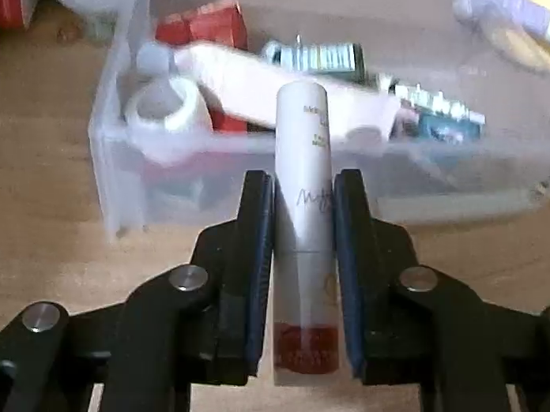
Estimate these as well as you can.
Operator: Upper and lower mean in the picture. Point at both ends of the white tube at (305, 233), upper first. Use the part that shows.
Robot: (303, 80) and (308, 384)
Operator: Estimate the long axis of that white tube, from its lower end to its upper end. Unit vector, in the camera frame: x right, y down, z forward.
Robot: [0.01, -0.94, 0.33]
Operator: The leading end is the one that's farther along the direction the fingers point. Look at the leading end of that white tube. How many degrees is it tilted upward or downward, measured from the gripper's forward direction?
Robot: Up by 38 degrees
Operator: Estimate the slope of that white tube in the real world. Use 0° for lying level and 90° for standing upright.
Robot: 16 degrees
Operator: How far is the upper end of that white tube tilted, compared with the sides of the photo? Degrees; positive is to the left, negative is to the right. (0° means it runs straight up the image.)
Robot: 1
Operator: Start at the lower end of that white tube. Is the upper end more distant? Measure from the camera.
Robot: Yes
